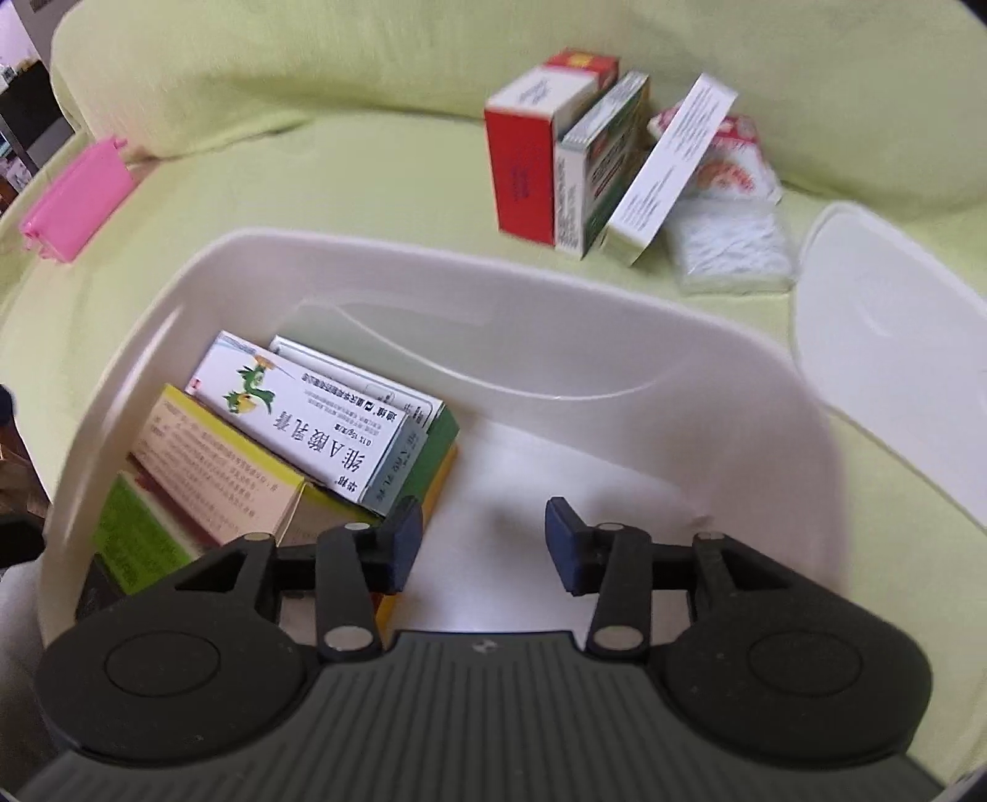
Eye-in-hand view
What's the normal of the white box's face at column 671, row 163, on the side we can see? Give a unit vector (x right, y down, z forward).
(-0.21, 0.09, -0.97)

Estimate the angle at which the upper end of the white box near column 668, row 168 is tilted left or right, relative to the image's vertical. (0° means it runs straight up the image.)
right by 31 deg

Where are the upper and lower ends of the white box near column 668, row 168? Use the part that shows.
column 719, row 82 and column 615, row 256

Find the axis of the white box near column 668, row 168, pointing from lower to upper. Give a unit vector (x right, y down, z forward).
(0.53, -0.83, -0.20)

